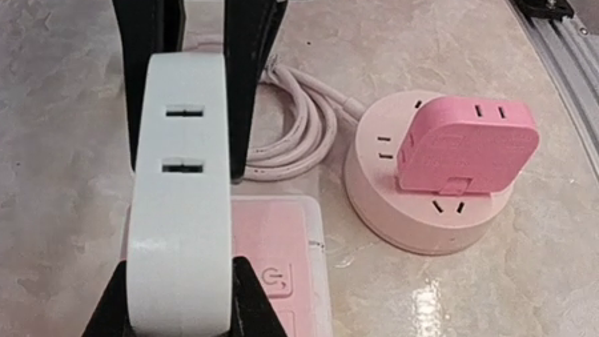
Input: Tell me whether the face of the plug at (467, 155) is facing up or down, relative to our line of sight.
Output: down
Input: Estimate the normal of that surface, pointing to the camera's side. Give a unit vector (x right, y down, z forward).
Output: [-0.03, 0.81, -0.58]
